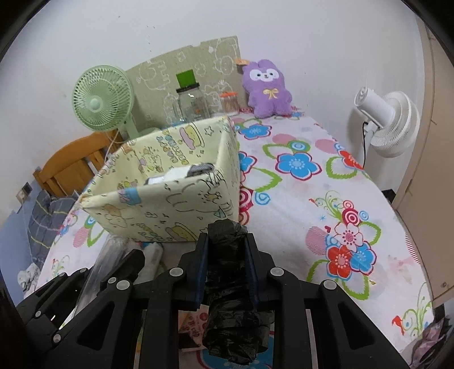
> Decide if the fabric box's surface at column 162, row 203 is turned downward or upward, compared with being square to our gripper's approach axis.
Downward
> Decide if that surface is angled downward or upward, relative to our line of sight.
Downward
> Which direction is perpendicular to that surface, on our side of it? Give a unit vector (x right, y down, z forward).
x=-0.02, y=0.66, z=-0.75
